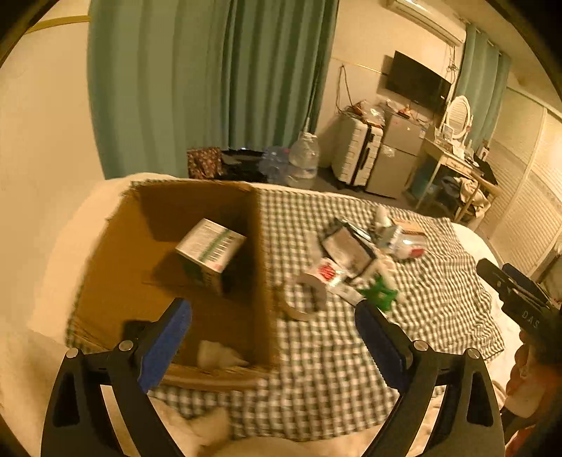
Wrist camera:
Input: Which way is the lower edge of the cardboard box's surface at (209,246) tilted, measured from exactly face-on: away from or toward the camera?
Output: toward the camera
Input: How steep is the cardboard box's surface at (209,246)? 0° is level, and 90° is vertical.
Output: 4 degrees
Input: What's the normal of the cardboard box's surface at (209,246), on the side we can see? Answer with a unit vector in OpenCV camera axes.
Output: x=0.15, y=-0.66, z=-0.73
